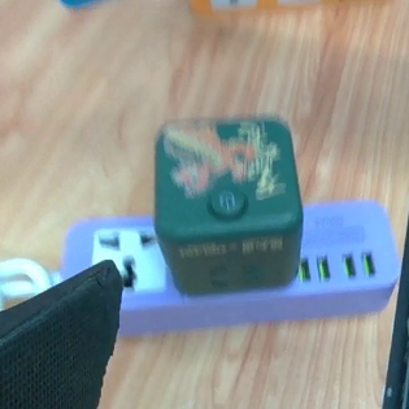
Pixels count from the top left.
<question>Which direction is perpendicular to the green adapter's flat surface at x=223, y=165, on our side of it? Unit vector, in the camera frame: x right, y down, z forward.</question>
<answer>(-0.10, -0.52, -0.85)</answer>
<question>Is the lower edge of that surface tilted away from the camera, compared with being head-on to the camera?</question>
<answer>no</answer>
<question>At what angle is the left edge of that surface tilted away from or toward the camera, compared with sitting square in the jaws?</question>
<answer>1 deg toward the camera</answer>
